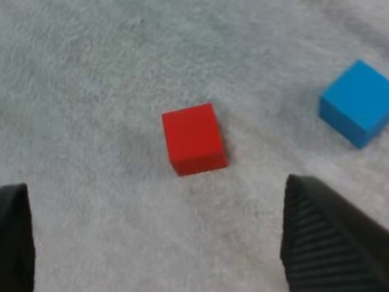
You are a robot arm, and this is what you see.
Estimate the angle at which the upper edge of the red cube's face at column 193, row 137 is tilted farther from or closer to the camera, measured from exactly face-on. 20° farther.
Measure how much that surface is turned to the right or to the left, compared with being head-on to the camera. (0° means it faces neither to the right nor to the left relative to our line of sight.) 7° left.
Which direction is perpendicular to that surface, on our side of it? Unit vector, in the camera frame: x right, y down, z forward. x=-0.12, y=-0.33, z=-0.94
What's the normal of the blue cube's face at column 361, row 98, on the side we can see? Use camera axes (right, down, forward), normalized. x=-0.15, y=-0.31, z=-0.94
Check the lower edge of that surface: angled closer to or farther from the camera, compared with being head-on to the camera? Closer.
